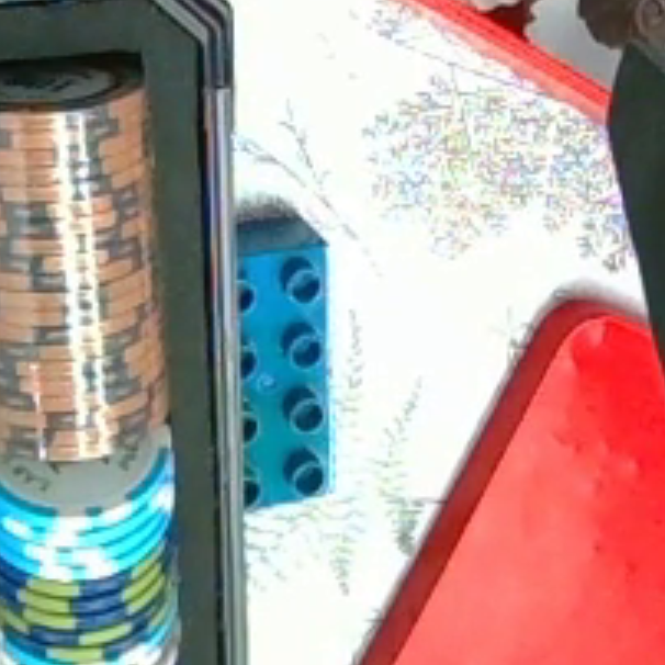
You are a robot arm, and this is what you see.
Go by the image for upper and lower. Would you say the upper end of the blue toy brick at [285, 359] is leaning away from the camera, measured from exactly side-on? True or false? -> false
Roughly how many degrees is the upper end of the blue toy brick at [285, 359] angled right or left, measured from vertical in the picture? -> left by 1°
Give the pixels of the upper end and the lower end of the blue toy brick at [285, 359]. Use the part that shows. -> [282, 219] and [289, 508]
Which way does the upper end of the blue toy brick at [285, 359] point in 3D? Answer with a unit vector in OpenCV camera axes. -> [-0.01, -0.91, -0.42]
